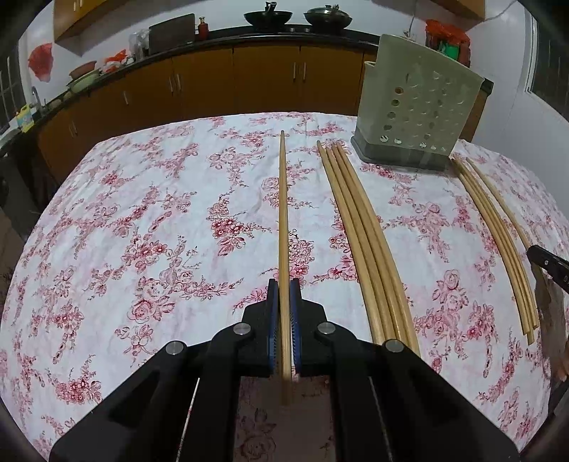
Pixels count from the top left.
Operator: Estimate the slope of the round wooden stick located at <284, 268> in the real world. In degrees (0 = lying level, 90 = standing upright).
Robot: 4 deg.
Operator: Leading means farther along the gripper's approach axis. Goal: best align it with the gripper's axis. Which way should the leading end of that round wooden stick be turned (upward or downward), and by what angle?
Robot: Turn it 32 deg down.
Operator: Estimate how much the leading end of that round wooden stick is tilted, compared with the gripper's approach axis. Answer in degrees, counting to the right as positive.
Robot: 0
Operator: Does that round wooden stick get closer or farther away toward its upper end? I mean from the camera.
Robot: Farther away.
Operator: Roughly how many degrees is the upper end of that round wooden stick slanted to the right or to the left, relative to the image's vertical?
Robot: 1 deg left.
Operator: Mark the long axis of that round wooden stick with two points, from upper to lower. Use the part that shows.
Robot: <282, 130> and <285, 404>
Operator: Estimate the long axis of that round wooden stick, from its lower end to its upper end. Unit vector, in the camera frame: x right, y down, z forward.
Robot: [-0.01, -0.74, 0.67]
